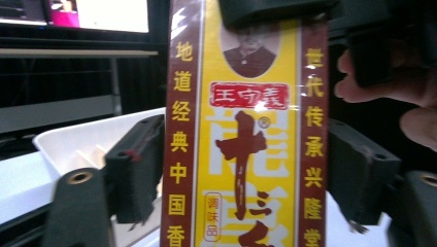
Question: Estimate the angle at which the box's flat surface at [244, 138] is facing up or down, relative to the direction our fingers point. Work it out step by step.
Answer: Normal (right, down, forward): [-0.02, -0.06, -1.00]
Fingers: [0.00, -0.30, 0.95]
Result: up by 21 deg

